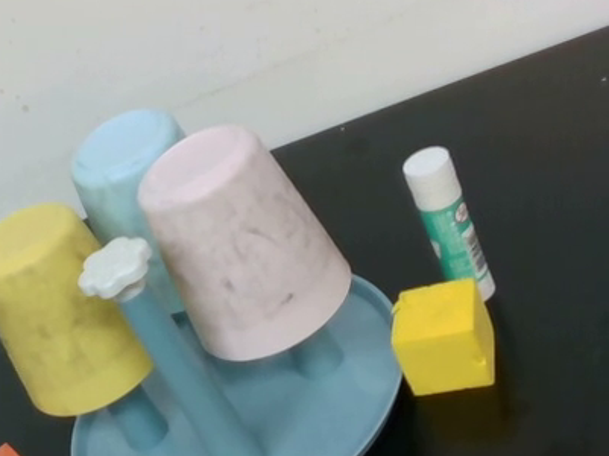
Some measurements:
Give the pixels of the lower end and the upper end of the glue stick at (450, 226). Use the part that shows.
(482, 301) and (419, 151)
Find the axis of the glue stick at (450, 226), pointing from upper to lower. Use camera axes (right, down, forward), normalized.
x=0.40, y=0.79, z=0.47
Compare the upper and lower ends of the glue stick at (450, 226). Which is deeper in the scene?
Lower
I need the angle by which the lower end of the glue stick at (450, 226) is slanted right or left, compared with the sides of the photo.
Right by 23°
